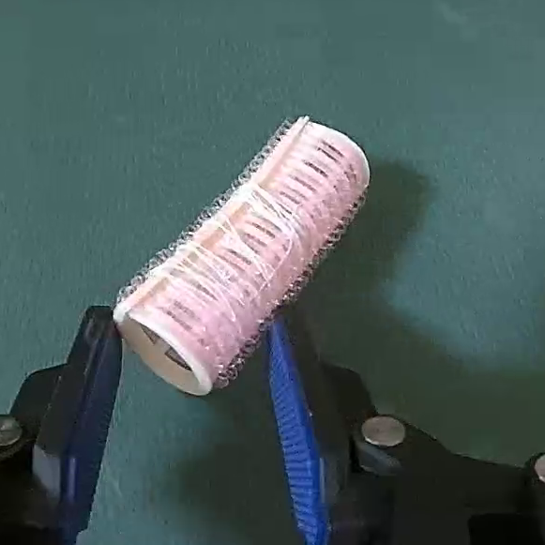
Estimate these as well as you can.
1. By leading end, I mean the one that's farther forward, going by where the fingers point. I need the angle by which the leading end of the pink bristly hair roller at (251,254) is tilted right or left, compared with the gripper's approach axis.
39° right
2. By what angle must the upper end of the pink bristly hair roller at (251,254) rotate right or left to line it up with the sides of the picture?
turn it 39° left
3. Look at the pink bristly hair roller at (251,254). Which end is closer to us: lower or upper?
lower
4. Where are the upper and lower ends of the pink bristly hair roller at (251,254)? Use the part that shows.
(344,134) and (153,371)
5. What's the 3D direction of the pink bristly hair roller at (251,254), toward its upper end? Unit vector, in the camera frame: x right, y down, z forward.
(0.50, -0.67, 0.55)
